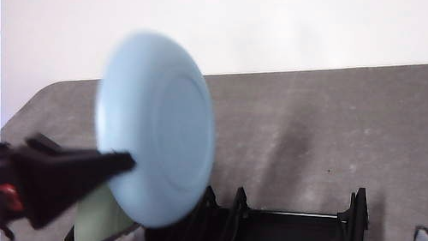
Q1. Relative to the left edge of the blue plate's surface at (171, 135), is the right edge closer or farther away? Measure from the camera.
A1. farther away

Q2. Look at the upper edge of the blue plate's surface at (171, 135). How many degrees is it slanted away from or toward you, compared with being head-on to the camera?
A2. toward by 2 degrees

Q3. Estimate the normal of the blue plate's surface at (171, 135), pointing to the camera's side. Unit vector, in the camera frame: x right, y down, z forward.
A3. (0.87, 0.01, -0.49)

